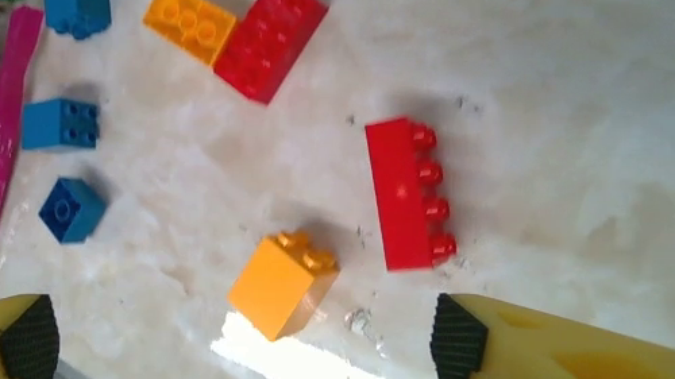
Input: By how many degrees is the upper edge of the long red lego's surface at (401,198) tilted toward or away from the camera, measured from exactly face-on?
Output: 0 degrees.
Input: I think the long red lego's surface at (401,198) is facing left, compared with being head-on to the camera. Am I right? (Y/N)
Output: Y
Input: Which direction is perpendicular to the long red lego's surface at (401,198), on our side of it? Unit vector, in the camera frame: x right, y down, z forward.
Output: [-0.36, -0.02, -0.93]
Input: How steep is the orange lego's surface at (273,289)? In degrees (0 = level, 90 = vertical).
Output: 0 degrees.
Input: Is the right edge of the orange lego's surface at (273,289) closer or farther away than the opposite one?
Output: Closer.
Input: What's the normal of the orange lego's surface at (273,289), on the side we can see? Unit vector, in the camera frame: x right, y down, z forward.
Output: [-0.36, -0.03, -0.93]
